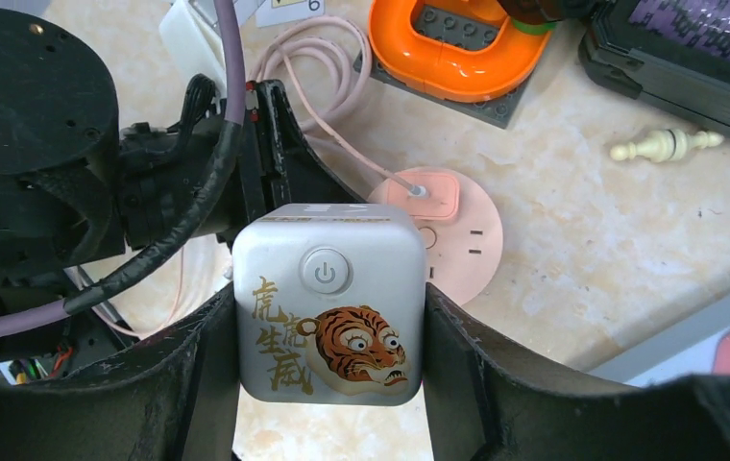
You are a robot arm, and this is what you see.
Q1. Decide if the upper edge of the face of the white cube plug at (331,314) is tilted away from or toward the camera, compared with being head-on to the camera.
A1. toward the camera

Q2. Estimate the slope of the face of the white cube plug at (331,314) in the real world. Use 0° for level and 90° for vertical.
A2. 16°

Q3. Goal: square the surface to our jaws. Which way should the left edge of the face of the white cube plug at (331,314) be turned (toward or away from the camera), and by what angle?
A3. turn it 5° toward the camera

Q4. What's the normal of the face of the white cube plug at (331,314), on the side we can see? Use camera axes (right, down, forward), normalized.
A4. [-0.03, 0.13, -0.99]

